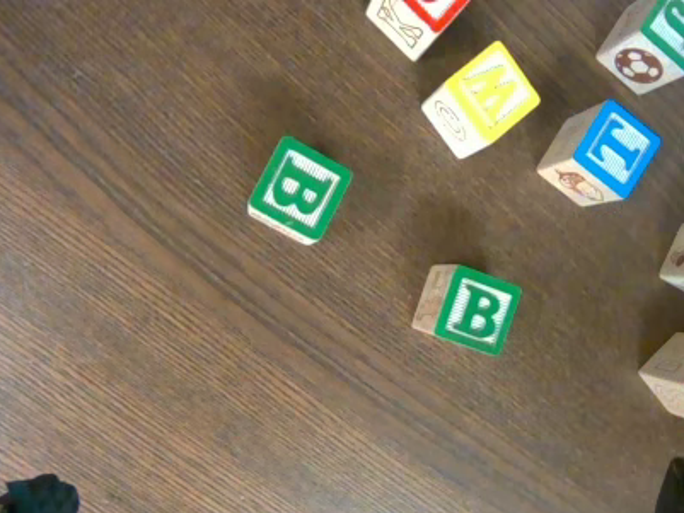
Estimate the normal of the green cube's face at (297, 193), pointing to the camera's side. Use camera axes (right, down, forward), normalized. x=0.13, y=0.01, z=-0.99
